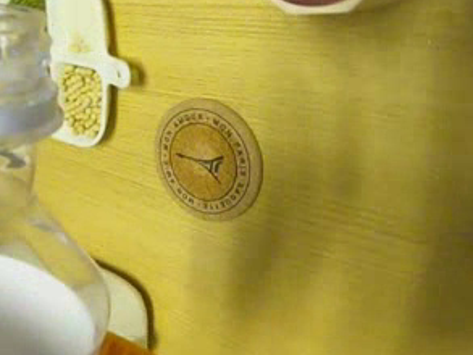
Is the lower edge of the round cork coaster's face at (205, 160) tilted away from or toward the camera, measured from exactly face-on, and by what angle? away from the camera by 17°
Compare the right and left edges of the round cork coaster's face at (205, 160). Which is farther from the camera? the left edge
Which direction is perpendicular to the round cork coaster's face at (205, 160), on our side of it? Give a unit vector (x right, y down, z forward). x=-0.56, y=0.26, z=-0.79
